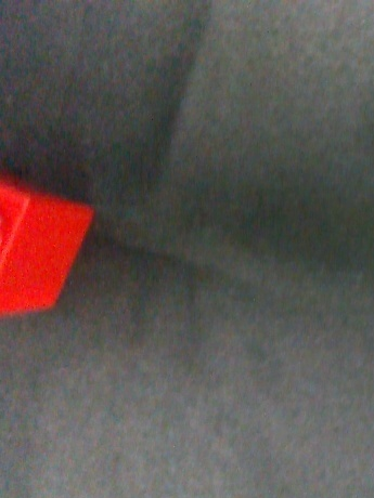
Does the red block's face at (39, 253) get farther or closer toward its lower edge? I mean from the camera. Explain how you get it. Normal (right, down, forward): x=0.88, y=0.39, z=-0.26
Result: Farther
